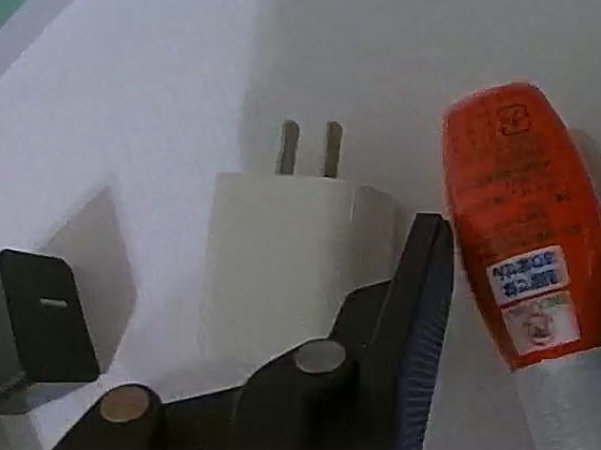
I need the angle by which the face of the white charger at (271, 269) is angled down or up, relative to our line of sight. 5° up.
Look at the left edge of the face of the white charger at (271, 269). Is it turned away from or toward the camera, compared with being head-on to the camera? Away.
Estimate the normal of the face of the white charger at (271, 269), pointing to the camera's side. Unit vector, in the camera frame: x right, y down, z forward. (-0.50, -0.14, -0.85)
